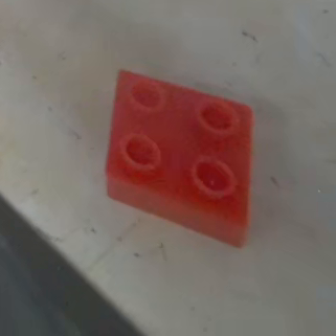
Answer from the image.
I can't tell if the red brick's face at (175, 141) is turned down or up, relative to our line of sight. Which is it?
up
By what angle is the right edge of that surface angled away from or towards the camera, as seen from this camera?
5 degrees away
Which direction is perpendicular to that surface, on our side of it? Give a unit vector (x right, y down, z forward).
(0.08, -0.28, -0.96)
